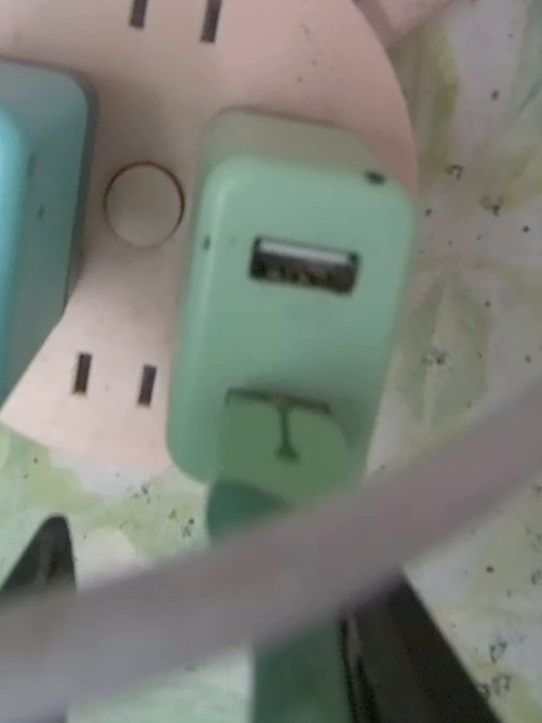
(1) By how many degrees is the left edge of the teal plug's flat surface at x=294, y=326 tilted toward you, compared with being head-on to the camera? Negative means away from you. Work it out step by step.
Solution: Normal (right, down, forward): [0.06, 0.43, -0.90]
Result: 6
